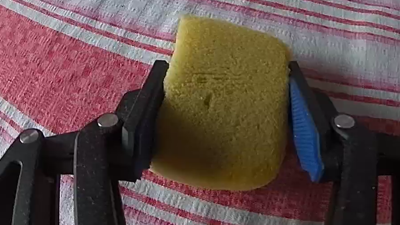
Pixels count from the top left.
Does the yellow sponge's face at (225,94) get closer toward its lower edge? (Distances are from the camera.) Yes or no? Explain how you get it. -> Normal (right, down, forward): (0.03, -0.27, -0.96)
Result: yes
